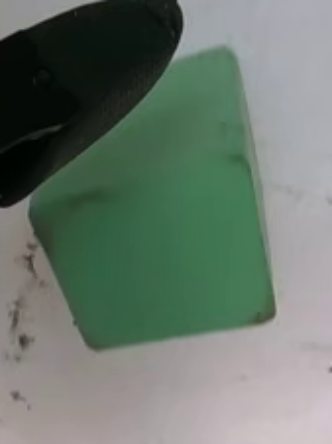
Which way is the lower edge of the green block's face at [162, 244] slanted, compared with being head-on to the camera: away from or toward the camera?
away from the camera
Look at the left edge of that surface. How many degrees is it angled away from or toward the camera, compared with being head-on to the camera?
0°
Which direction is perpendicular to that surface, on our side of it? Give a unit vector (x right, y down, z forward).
[0.01, 0.55, -0.83]
